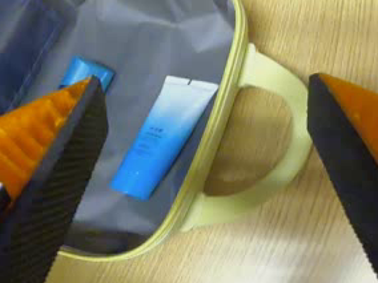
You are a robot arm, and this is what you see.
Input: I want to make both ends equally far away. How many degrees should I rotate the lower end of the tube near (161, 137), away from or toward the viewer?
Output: Turn it away from the viewer by 5 degrees
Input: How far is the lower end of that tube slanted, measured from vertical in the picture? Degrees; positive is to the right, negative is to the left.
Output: -29
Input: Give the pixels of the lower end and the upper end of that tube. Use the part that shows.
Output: (127, 196) and (194, 75)
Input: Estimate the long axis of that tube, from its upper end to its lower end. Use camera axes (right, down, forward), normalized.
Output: (-0.39, 0.91, -0.10)
